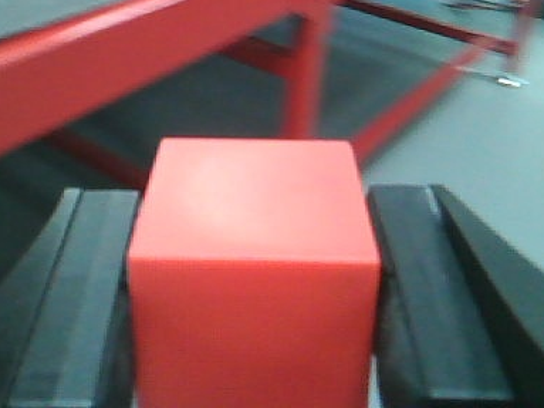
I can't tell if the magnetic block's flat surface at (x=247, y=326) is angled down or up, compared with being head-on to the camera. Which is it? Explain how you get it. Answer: Normal (right, down, forward): (0.02, 0.51, -0.86)
Result: Down.
